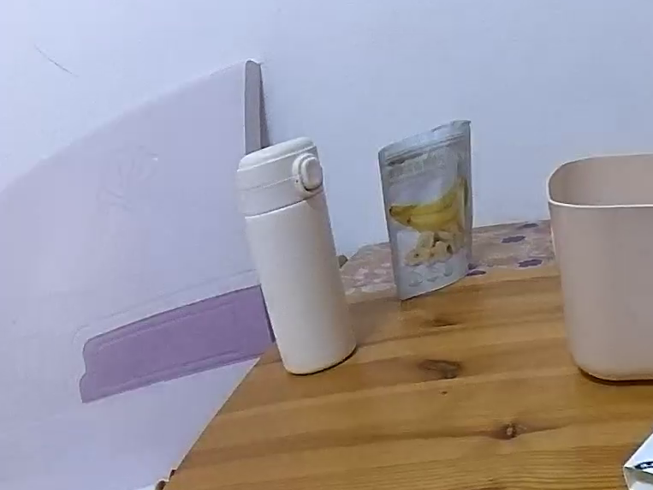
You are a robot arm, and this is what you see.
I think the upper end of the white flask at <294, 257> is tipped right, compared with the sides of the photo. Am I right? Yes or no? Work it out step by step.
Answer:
Ends: upper <278, 141>; lower <319, 372>
Result: no
